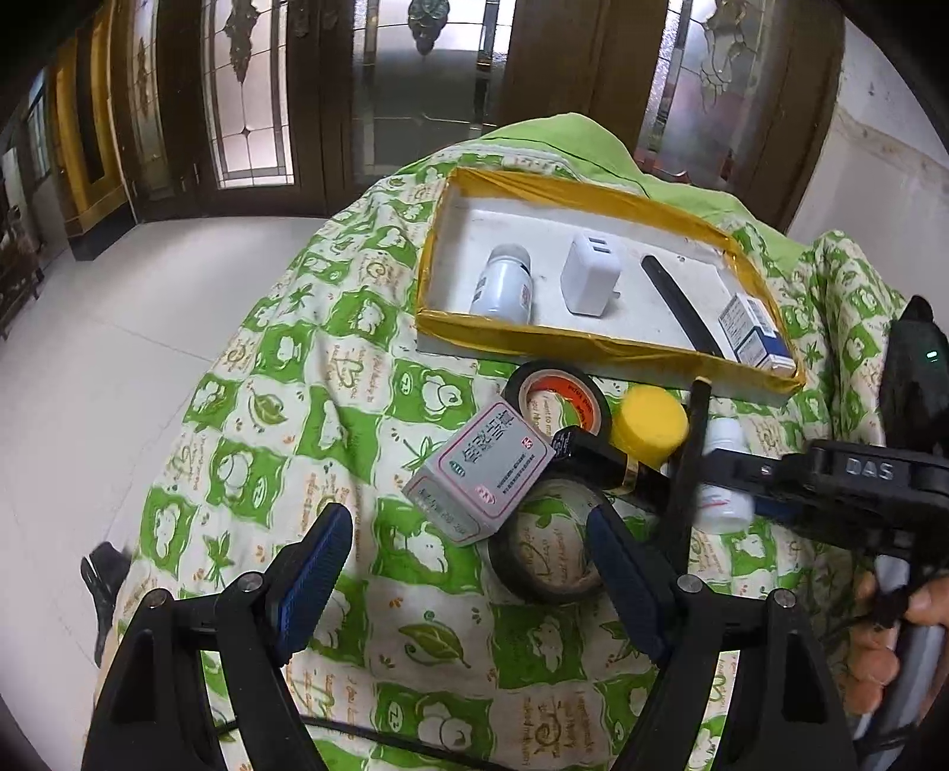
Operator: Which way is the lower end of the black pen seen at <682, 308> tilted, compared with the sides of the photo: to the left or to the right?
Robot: Right.
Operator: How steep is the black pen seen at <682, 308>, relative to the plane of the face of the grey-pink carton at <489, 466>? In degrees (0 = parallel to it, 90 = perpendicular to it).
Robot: 4 degrees.
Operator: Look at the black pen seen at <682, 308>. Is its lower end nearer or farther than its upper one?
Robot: Nearer.
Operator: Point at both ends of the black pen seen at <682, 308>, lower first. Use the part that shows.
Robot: <716, 362> and <643, 257>
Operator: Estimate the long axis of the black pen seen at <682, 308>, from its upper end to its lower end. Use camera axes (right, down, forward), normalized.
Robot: [0.21, 0.81, -0.54]
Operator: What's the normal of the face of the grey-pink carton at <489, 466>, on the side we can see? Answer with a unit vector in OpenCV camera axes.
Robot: [0.40, -0.52, -0.75]
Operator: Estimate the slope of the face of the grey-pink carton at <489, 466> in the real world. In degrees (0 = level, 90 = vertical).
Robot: 17 degrees.
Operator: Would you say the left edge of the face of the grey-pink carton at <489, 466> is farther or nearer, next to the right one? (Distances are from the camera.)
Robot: Nearer.
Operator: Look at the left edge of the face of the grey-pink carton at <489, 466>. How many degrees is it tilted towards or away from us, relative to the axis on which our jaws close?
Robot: Towards by 22 degrees.
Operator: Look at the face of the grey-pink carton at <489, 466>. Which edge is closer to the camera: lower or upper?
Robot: Lower.
